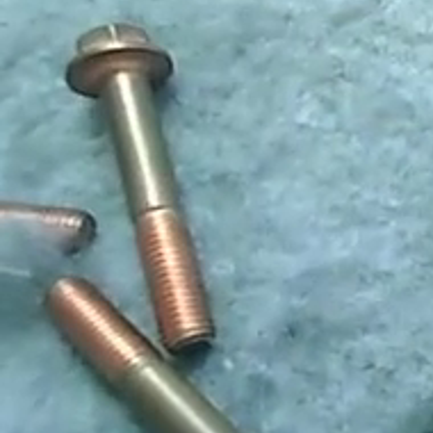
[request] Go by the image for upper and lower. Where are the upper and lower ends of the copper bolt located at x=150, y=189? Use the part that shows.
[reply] x=106, y=25 and x=194, y=350
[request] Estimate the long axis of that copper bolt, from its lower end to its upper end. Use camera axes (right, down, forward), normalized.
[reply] (-0.24, -0.87, 0.42)
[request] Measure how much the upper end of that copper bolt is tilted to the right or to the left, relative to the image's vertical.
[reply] 15° left.
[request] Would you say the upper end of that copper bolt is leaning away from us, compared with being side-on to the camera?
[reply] Yes.
